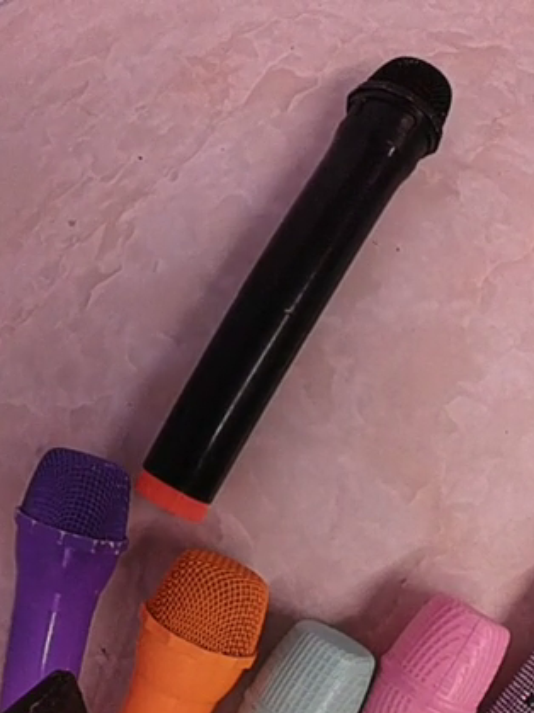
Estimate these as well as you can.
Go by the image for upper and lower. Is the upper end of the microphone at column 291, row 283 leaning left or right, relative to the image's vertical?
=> right
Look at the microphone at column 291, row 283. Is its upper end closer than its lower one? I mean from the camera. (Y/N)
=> N
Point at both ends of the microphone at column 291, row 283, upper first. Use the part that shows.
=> column 429, row 64 and column 163, row 508
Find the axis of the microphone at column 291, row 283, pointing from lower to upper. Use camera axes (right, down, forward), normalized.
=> [0.49, -0.86, 0.14]
